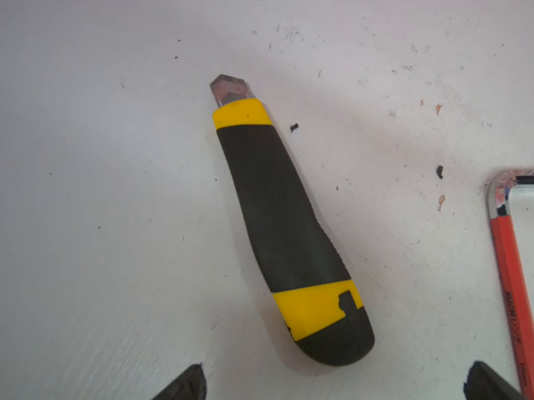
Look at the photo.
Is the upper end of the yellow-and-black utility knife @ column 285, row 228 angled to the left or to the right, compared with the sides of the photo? to the left
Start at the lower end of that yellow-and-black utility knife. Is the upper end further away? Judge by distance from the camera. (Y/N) Y
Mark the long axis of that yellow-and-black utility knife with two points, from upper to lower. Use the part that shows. column 221, row 74 and column 343, row 368
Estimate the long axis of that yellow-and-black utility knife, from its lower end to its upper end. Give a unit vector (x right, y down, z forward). [-0.36, -0.86, 0.37]
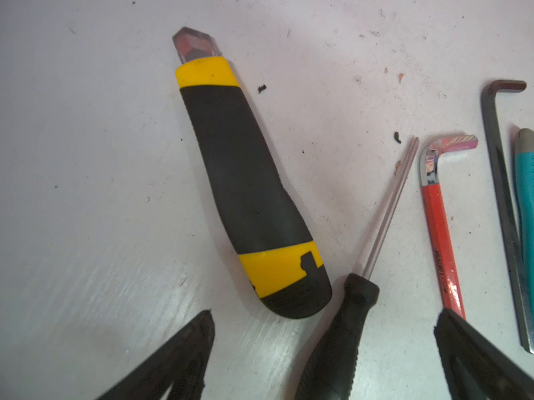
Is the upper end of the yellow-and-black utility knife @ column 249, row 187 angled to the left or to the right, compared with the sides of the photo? to the left
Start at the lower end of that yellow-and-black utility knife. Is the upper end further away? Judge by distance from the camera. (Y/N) Y
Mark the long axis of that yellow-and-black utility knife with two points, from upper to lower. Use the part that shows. column 183, row 27 and column 304, row 319
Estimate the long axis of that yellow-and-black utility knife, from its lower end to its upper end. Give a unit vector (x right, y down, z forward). [-0.40, -0.91, 0.12]
